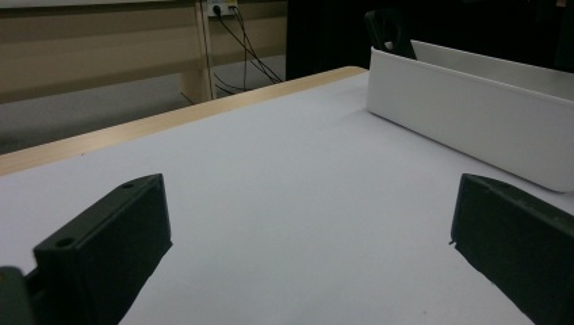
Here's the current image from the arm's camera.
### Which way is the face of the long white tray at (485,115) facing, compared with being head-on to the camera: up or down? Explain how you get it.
Normal (right, down, forward): x=-0.76, y=0.40, z=-0.51
Result: down

